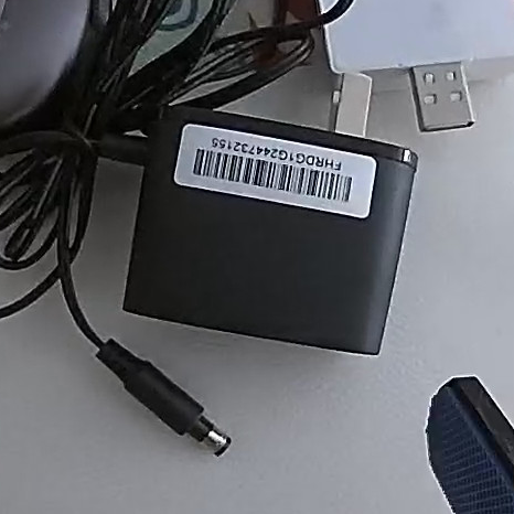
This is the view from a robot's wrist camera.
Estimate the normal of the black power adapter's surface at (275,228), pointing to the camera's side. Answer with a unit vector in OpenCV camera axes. x=0.03, y=0.06, z=-1.00
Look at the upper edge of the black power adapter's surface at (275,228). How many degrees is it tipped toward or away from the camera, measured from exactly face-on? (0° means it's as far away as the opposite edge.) 1° toward
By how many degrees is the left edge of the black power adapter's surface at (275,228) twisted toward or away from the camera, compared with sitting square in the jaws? 3° away
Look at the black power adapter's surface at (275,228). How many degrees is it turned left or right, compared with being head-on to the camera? 4° right
